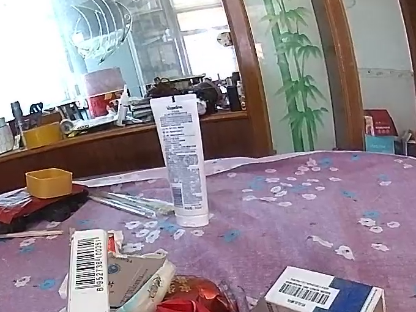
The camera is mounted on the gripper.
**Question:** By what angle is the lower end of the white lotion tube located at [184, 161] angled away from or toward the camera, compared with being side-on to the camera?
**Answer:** Away by 5°.

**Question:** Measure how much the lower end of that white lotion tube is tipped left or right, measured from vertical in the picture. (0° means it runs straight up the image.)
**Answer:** Right by 9°.

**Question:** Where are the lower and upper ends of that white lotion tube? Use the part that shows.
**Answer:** [193, 228] and [173, 95]

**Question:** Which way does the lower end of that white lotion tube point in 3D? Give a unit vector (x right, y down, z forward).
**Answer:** (0.11, 0.99, 0.08)

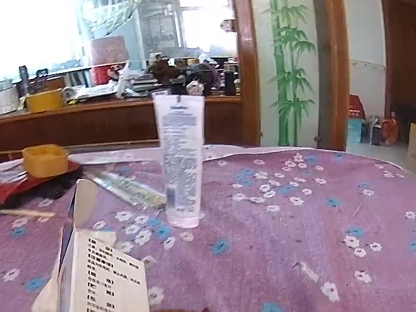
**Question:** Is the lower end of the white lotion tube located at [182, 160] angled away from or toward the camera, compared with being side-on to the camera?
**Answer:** Away.

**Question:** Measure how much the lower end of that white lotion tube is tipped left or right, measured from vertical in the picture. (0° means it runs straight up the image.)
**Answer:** Right by 1°.

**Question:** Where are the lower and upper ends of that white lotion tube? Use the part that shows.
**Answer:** [182, 227] and [180, 94]

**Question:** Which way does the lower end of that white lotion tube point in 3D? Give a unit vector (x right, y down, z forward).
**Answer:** (-0.03, 0.98, 0.21)

